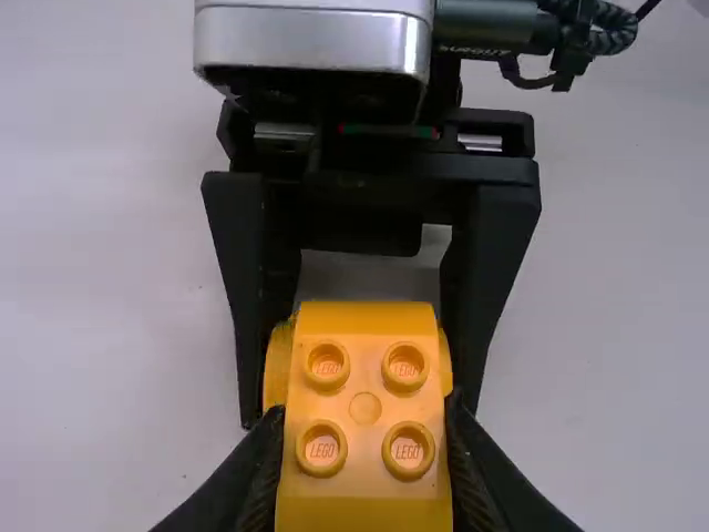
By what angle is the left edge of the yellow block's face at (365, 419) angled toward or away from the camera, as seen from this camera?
Toward the camera by 2°.
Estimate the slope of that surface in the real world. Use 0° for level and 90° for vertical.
8°.
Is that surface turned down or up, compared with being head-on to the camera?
Up.
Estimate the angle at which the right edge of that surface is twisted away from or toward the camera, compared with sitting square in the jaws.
Away from the camera by 2°.
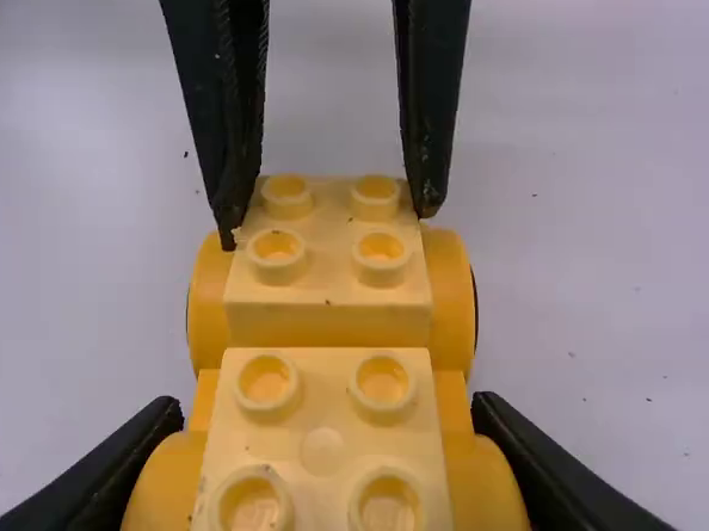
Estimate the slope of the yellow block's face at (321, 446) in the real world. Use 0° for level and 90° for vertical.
2°.
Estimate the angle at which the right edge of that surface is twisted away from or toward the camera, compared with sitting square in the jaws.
0°.
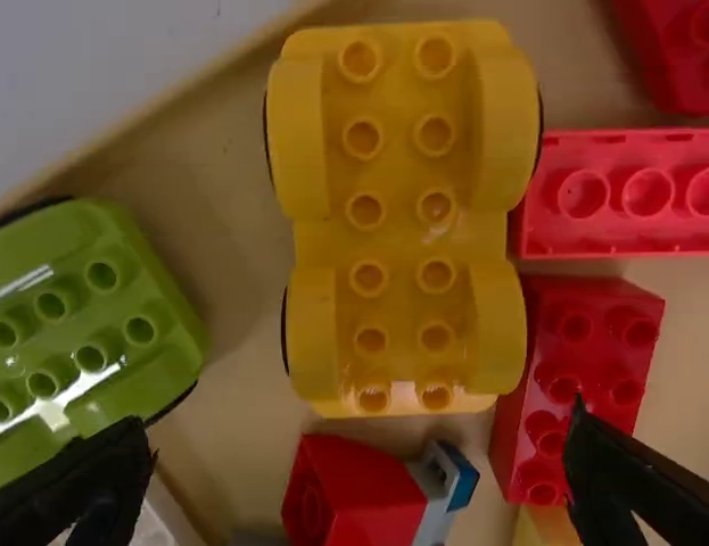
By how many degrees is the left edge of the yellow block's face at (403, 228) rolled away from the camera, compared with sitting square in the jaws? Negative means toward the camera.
2
